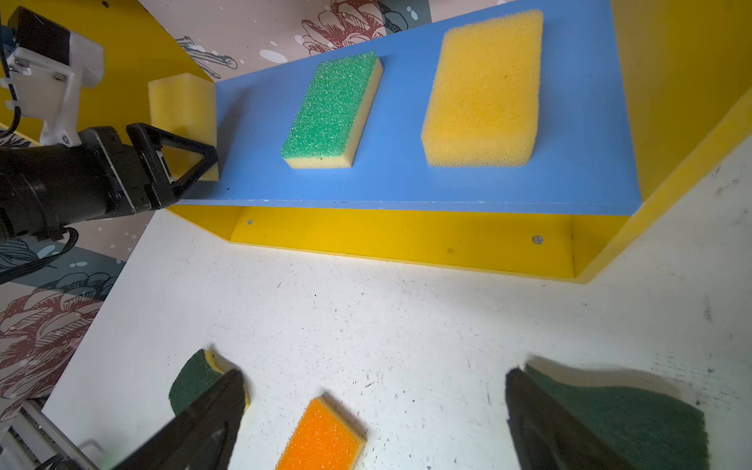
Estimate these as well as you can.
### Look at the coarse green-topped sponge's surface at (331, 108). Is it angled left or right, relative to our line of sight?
Left.

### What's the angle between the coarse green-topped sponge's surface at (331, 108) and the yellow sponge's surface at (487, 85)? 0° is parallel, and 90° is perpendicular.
1 degree.

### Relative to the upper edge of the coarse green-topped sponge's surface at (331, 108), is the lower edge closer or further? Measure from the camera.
Closer.

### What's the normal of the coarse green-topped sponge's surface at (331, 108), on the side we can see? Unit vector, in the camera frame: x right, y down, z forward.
x=-0.36, y=-0.40, z=-0.84

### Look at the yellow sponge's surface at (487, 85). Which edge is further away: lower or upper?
Upper.

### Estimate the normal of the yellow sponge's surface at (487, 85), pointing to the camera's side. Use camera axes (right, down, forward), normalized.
x=-0.34, y=-0.39, z=-0.85

